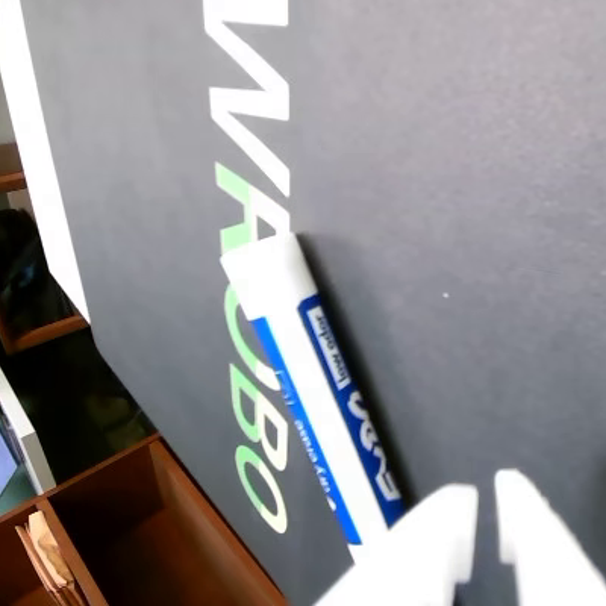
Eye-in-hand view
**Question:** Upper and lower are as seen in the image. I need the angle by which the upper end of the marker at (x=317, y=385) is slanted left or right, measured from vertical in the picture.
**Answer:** Left by 22 deg.

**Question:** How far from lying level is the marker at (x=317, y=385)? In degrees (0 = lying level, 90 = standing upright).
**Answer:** 1 deg.

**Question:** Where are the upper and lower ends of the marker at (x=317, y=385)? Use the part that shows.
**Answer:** (x=257, y=241) and (x=380, y=541)

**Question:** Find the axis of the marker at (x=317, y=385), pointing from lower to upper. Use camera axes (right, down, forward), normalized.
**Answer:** [-0.37, -0.93, -0.06]

